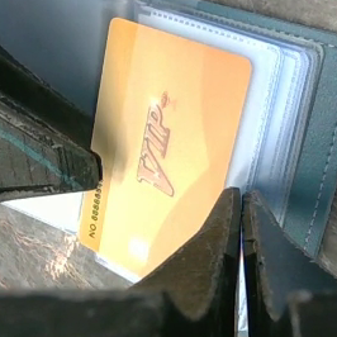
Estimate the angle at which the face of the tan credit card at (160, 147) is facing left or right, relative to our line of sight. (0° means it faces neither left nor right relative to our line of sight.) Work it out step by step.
Normal (right, down, forward): [-0.57, 0.21, -0.79]
Result: 37° left
